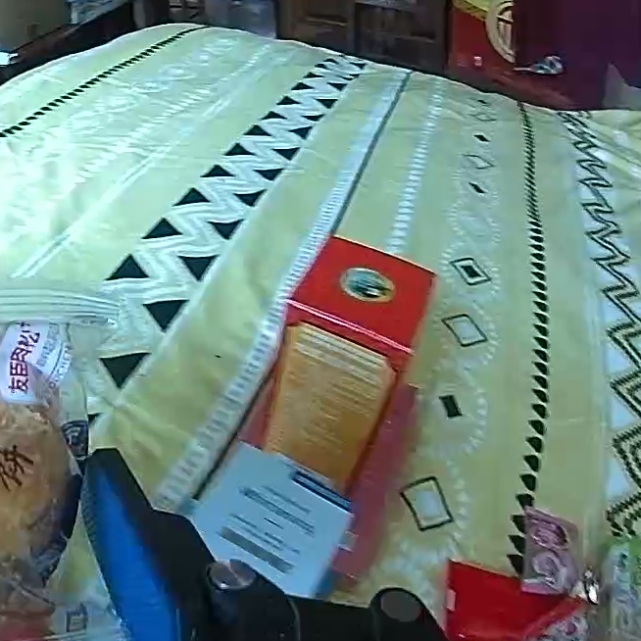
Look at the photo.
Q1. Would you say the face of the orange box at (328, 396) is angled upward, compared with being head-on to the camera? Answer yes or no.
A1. No

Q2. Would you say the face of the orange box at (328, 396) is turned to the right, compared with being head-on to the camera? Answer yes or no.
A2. No

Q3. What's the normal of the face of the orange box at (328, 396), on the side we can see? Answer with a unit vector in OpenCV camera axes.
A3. (-0.31, 0.56, -0.77)

